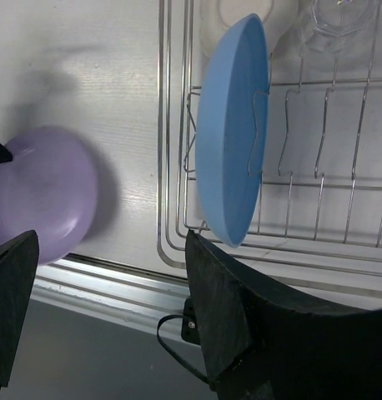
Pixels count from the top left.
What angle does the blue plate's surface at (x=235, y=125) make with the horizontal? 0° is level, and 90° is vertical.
79°

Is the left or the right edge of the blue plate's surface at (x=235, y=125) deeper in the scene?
The right edge

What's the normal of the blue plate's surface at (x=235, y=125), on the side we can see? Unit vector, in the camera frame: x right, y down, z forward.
x=0.94, y=0.10, z=-0.34

